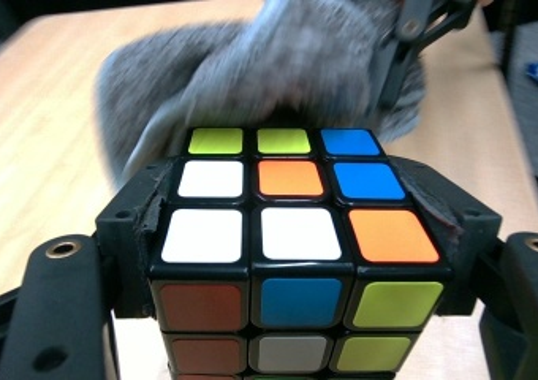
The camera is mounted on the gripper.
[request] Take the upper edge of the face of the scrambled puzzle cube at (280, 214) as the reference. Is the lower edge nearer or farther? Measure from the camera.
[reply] nearer
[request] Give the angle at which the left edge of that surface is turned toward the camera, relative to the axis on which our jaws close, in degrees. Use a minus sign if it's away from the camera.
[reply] 0
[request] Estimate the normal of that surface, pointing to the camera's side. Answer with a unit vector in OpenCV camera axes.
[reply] [0.02, -0.76, -0.65]
